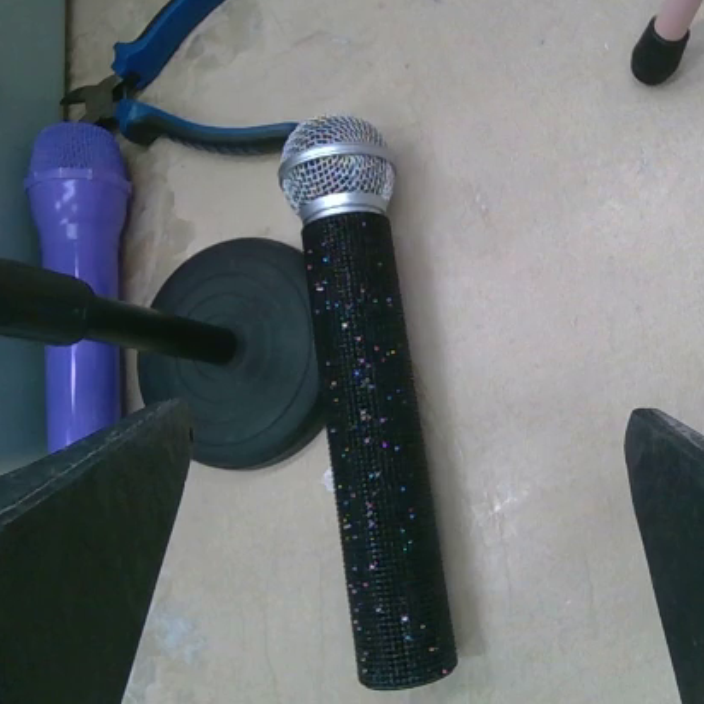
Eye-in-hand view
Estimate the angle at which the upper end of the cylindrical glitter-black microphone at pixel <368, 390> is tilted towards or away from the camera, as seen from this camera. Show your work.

Ends: upper <331, 116>; lower <408, 687>
Axis, lower to upper (right, down, forward): (-0.13, -0.98, 0.14)
Result: away by 6 degrees

